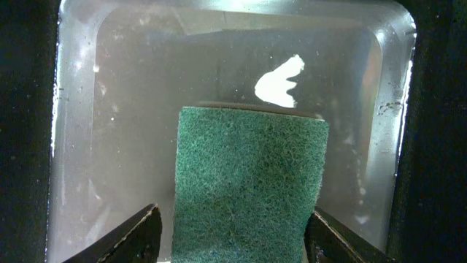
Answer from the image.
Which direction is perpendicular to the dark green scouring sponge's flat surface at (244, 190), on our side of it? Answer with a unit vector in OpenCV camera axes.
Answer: (-0.07, 0.06, -1.00)
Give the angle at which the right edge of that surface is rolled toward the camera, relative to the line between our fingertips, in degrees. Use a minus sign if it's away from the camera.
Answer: 4
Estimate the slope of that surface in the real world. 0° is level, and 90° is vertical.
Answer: 1°
